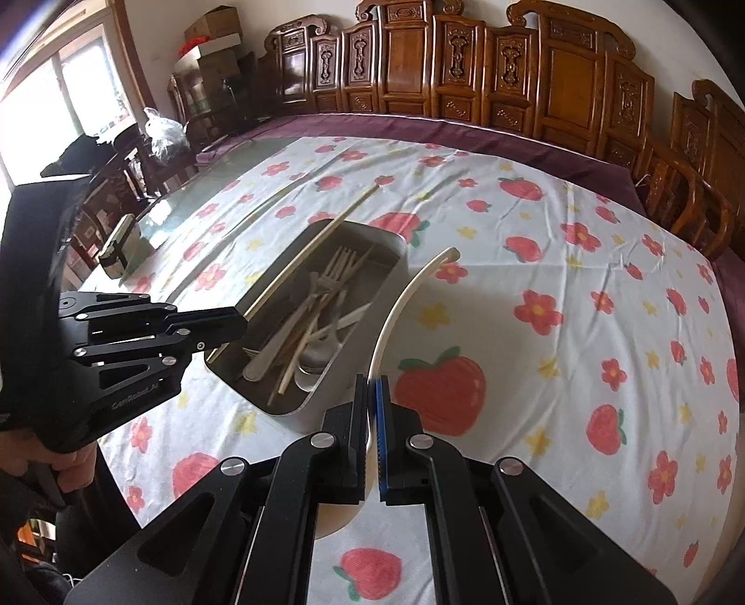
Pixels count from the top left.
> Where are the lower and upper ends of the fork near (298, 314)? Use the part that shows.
(248, 381) and (350, 249)
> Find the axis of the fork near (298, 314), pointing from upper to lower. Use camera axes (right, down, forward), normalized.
x=-0.39, y=0.66, z=-0.65
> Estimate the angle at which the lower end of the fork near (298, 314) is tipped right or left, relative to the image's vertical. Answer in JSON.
{"direction": "left", "degrees": 38}
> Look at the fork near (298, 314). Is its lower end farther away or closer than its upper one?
Closer.
